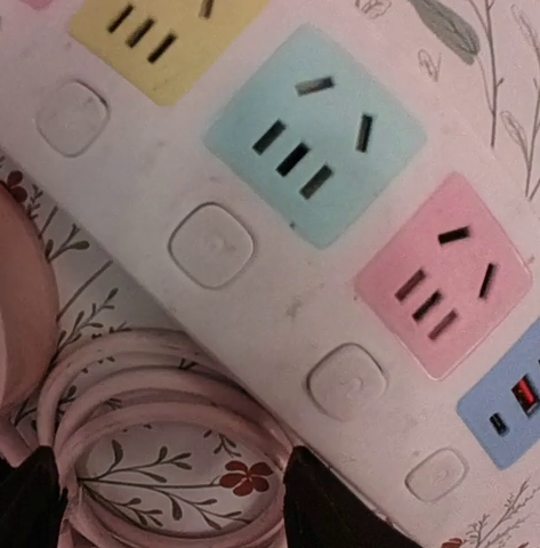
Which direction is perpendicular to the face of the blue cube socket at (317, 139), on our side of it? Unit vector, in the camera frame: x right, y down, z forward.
[0.01, 0.20, -0.98]
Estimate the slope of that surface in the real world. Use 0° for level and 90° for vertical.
1 degree
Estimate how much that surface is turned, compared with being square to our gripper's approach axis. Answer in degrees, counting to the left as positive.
14
